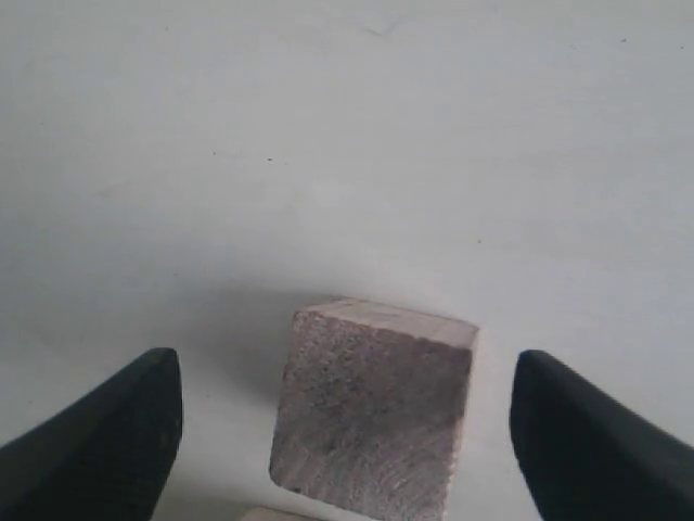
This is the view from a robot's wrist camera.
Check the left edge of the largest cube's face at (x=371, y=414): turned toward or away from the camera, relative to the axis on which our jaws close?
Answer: Away
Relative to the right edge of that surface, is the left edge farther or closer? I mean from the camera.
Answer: Farther
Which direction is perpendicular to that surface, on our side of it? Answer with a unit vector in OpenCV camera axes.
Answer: (-0.28, 0.01, -0.96)
